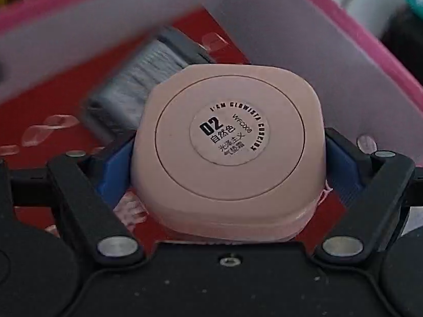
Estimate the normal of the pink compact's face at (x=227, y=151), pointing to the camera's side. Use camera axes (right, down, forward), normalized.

[-0.06, -0.41, -0.91]

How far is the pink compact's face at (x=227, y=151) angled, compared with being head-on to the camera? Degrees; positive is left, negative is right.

2

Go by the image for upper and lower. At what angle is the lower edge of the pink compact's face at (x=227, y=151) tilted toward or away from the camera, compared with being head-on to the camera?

toward by 25°

